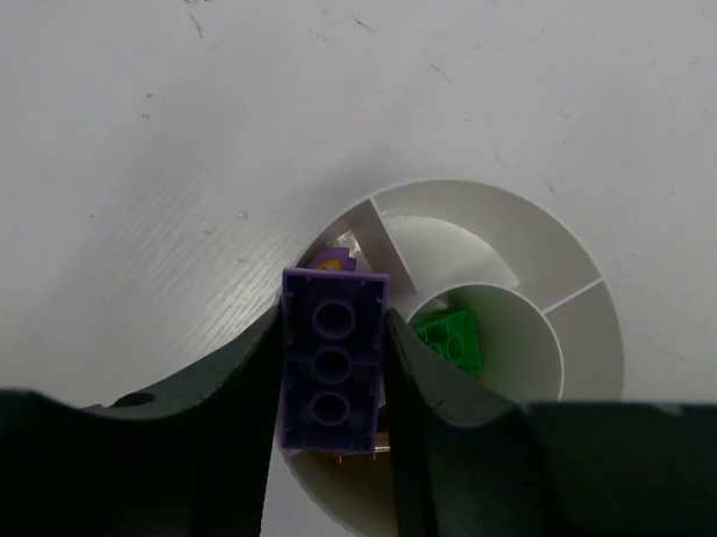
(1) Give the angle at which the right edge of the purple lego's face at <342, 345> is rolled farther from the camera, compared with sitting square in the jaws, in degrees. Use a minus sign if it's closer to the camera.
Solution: -2
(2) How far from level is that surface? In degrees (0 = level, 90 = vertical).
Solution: 15°
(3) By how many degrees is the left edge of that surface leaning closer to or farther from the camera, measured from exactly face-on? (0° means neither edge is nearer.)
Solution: 4° farther
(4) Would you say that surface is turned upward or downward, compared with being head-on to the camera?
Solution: Down
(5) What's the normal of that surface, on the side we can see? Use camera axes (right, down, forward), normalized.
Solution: [-0.03, 0.13, -0.99]
